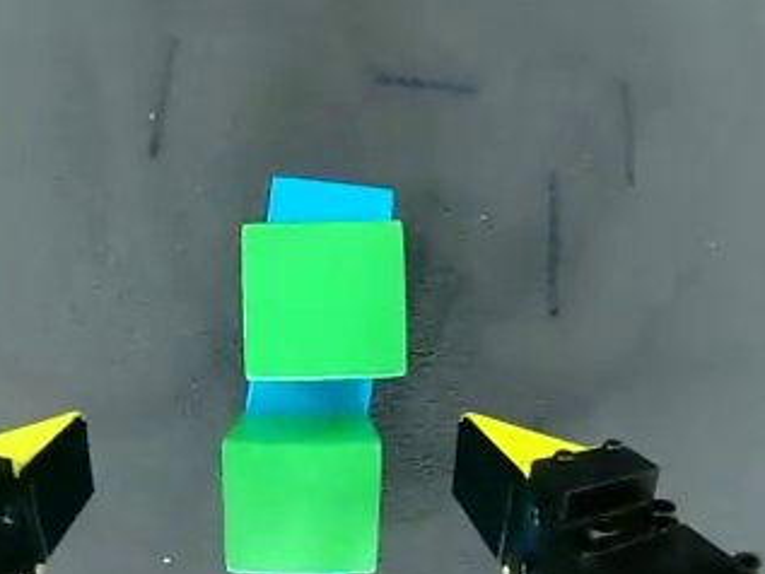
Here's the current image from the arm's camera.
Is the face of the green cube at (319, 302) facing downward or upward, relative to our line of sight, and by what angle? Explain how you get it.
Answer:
Normal (right, down, forward): (0.14, 0.00, -0.99)
Result: 2° down
